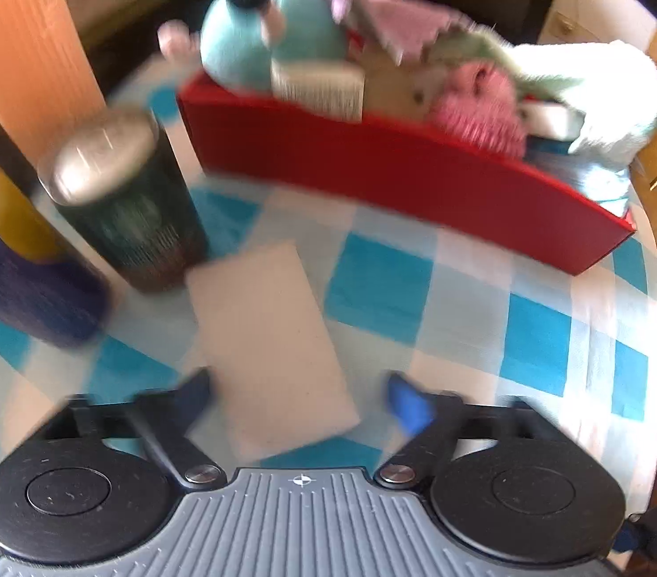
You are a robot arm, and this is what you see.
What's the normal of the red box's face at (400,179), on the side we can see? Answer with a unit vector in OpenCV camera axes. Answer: [-0.25, 0.90, -0.37]
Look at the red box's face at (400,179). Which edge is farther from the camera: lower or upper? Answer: the lower edge
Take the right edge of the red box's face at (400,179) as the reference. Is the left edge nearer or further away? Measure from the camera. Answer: further away
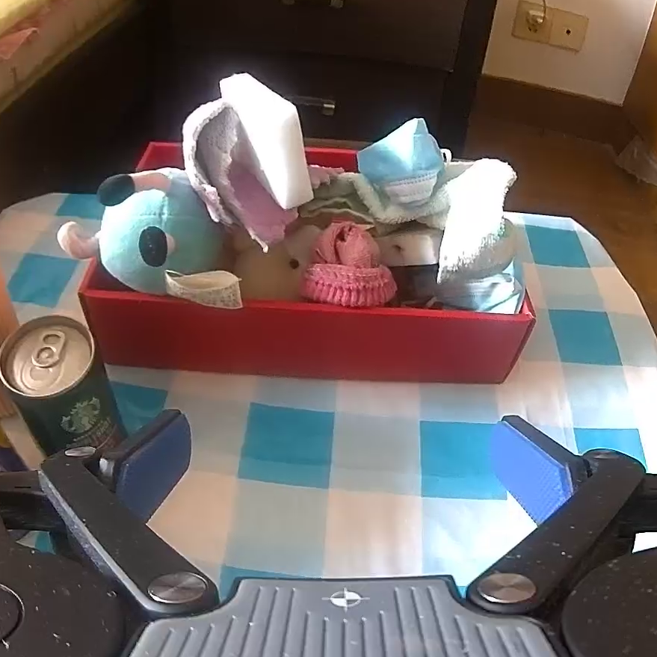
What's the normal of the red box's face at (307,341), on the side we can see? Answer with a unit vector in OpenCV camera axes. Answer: [0.00, 0.76, -0.65]
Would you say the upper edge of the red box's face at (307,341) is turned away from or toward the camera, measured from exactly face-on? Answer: toward the camera
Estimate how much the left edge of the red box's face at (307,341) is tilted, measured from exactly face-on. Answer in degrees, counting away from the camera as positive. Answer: 2
